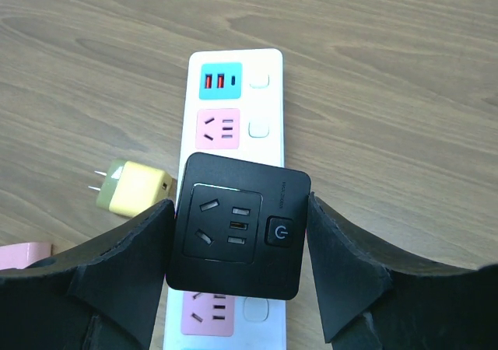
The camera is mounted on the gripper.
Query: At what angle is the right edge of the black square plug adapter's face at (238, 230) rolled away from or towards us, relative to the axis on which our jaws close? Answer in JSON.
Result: {"direction": "away", "degrees": 12}
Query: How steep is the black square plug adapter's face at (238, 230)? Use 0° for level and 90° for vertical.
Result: 17 degrees
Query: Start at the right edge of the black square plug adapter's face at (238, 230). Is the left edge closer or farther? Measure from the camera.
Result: closer
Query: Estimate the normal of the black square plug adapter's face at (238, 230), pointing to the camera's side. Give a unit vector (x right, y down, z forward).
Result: [0.19, -0.19, -0.96]
